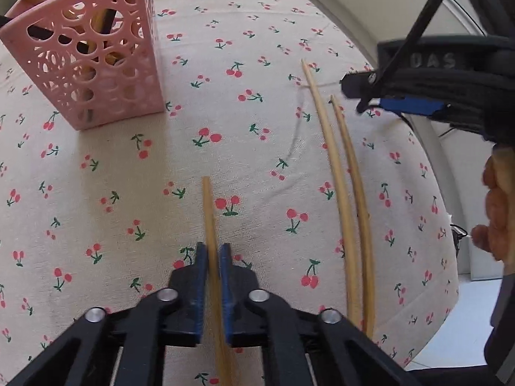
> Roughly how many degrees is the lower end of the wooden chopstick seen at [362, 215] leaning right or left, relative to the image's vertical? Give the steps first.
Ends: lower [366, 338]; upper [332, 95]
Result: 8 degrees right
